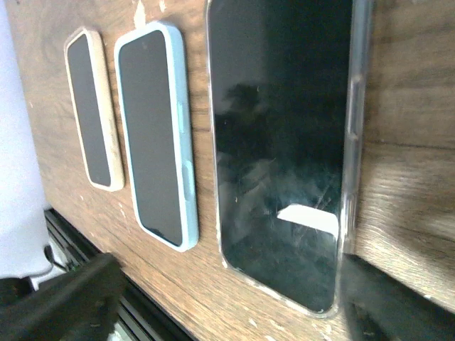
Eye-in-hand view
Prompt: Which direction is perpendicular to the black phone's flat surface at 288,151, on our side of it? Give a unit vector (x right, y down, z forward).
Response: x=-0.70, y=0.19, z=-0.68

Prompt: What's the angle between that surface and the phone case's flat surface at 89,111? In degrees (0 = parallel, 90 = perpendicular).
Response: 1 deg

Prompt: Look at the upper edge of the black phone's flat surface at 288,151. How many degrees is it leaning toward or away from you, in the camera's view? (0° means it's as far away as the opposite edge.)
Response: toward by 9 deg

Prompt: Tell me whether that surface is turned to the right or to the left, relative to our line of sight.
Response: left

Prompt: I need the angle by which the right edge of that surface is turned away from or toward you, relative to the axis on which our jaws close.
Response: toward by 44 deg

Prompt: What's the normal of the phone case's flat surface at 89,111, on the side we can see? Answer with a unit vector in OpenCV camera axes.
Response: x=-0.70, y=0.20, z=-0.68

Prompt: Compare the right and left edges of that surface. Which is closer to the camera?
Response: right

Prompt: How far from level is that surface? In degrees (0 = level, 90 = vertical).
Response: 1 deg

